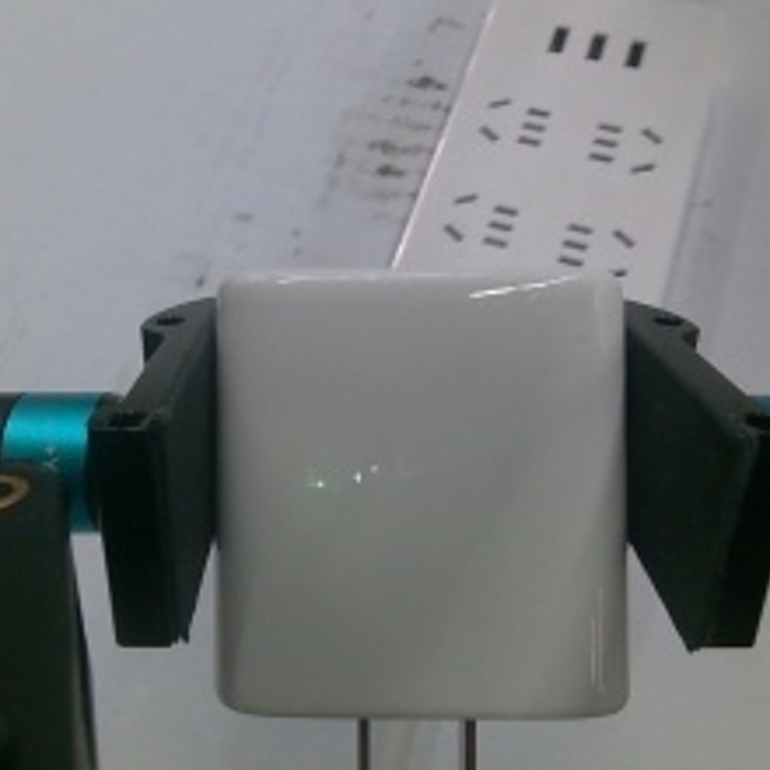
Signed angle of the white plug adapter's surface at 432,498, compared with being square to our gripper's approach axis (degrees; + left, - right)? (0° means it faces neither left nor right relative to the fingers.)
3
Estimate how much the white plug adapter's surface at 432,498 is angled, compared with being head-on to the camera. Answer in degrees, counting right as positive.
4
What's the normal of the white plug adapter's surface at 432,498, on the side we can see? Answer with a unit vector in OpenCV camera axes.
(0.00, -0.02, -1.00)
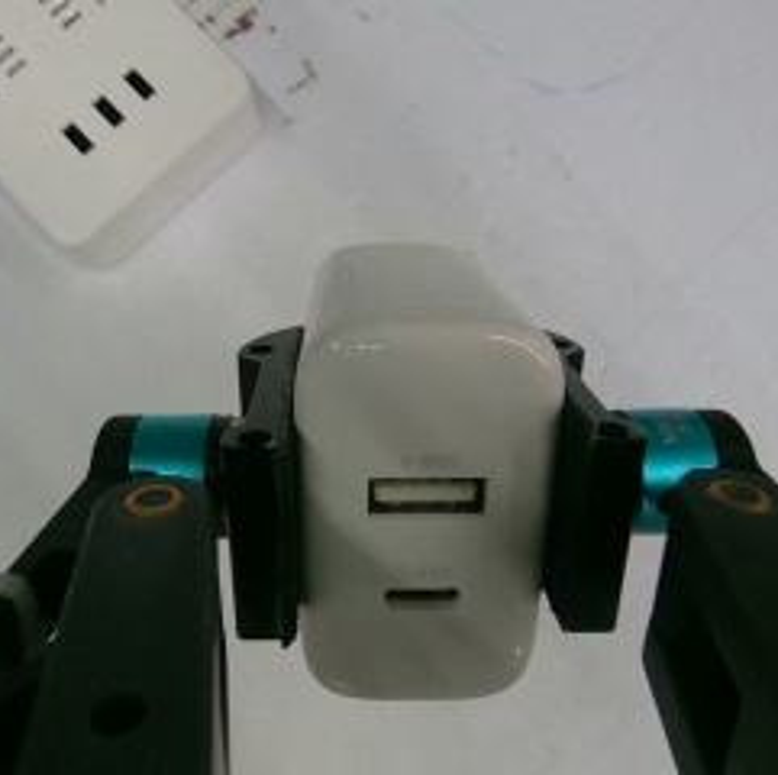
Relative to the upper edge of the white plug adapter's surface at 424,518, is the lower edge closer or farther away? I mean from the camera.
farther away
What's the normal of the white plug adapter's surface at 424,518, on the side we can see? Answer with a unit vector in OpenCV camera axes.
(0.12, 0.30, -0.95)
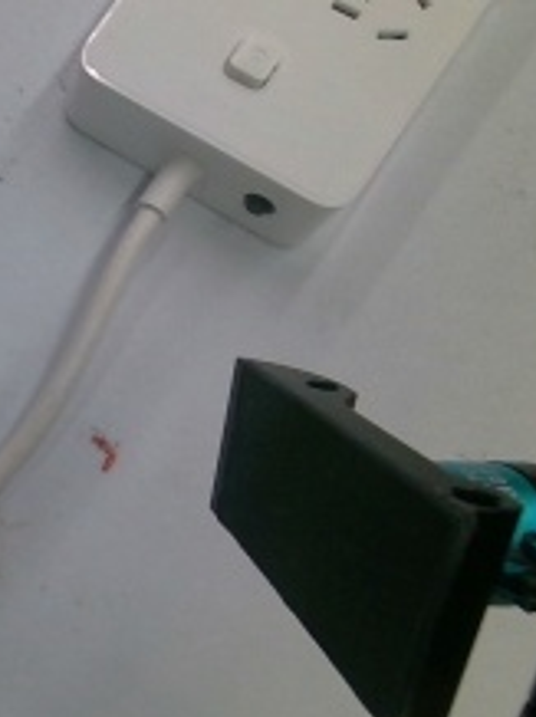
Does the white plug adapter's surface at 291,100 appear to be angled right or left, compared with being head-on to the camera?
right
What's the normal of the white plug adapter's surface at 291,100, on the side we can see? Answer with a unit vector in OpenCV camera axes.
(0.35, -0.21, -0.91)
